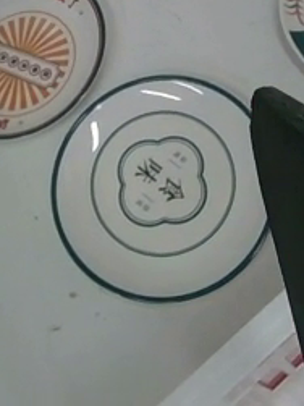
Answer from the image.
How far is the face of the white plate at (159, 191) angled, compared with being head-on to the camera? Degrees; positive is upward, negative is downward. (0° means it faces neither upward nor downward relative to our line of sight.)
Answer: 14
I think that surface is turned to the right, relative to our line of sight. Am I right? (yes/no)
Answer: No.
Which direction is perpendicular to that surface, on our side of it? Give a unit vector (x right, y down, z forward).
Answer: [-0.23, -0.22, -0.95]
